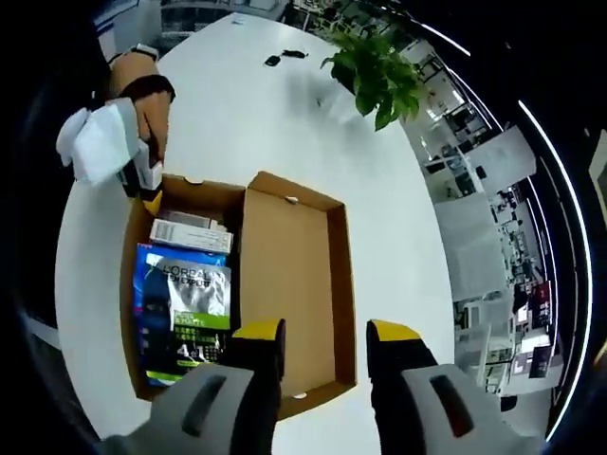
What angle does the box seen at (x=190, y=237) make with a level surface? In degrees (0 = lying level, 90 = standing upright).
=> 1 degree
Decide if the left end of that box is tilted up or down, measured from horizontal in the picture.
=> up
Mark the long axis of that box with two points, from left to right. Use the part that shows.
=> (x=150, y=229) and (x=231, y=244)
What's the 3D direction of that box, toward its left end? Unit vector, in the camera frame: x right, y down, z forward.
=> [-0.88, -0.18, -0.44]
